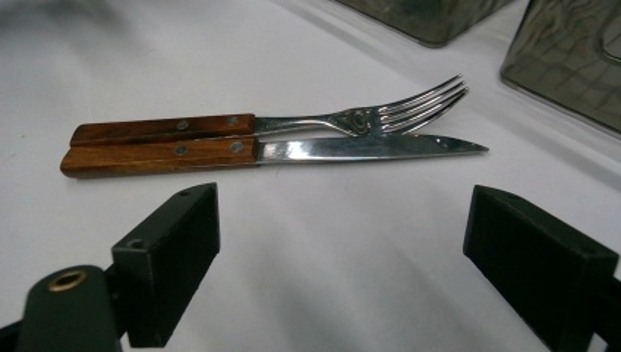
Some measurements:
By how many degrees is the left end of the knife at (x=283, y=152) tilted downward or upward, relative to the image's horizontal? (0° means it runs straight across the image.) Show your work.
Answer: Ends: left (x=60, y=162); right (x=486, y=143)
Result: 3° down
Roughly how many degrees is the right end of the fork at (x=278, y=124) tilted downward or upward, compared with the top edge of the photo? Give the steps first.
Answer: Ends: right (x=467, y=114); left (x=68, y=135)
Result: 3° up
